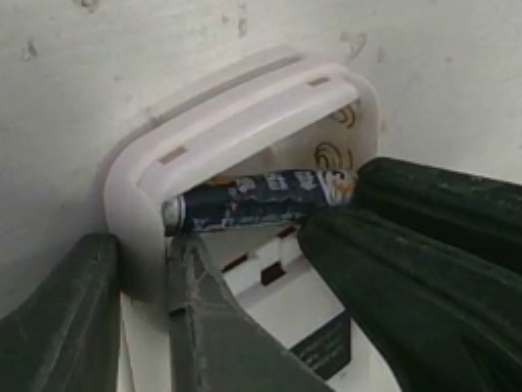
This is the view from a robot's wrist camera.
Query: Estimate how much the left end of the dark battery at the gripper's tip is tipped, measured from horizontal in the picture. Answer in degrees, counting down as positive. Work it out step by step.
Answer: Ends: left column 162, row 216; right column 356, row 182
Result: 10
